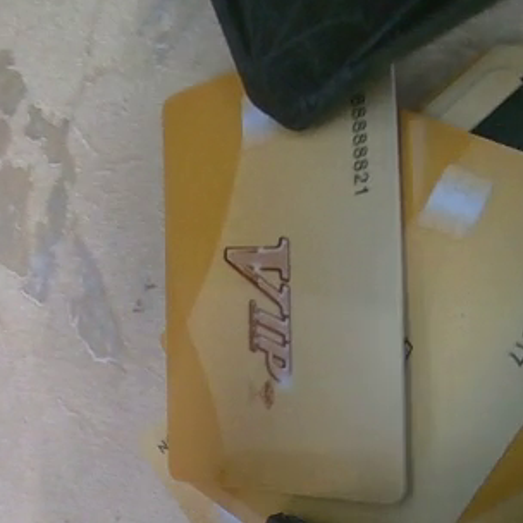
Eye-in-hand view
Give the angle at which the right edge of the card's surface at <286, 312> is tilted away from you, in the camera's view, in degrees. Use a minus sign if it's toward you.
-23
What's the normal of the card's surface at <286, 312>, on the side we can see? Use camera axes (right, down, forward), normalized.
(-0.42, -0.02, -0.91)
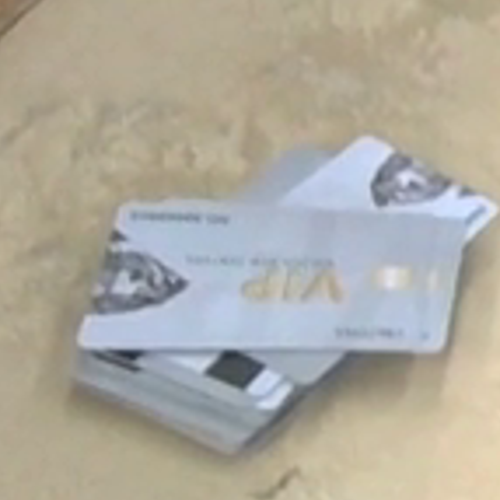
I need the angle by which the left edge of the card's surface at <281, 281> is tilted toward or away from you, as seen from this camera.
away by 4°
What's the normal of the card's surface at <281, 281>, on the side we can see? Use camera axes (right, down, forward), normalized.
(-0.06, -0.58, -0.81)
